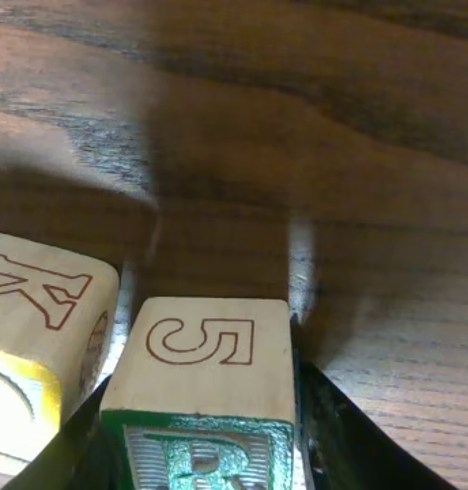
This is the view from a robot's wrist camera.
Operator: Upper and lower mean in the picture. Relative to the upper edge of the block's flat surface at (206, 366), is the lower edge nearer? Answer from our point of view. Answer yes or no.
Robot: yes
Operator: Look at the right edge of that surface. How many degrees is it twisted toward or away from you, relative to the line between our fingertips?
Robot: toward me by 1°
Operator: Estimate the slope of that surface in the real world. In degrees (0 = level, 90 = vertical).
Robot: 86°
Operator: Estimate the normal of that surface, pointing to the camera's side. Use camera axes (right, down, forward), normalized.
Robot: (0.02, -0.85, -0.53)
